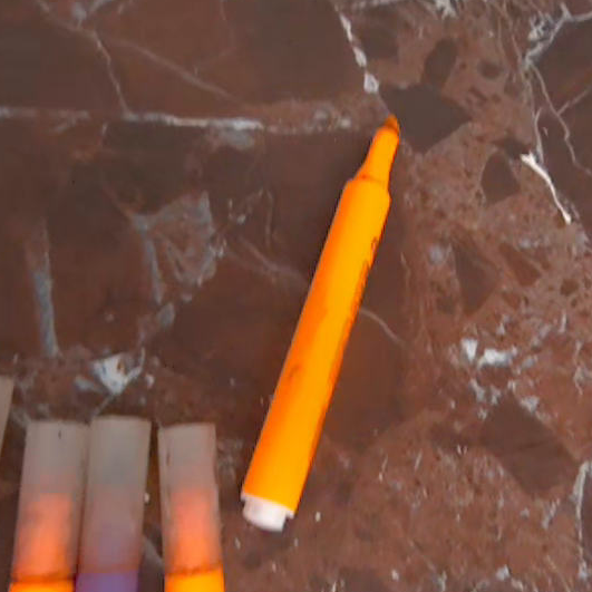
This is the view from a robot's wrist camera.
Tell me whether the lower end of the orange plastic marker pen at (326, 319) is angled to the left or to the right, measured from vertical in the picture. left
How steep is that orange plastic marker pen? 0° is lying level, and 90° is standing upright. 2 deg
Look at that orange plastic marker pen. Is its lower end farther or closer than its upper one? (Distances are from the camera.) closer
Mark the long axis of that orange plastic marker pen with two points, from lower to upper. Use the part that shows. (259, 527) and (392, 118)
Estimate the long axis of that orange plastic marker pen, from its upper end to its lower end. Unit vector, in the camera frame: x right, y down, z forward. (-0.33, 0.89, -0.31)
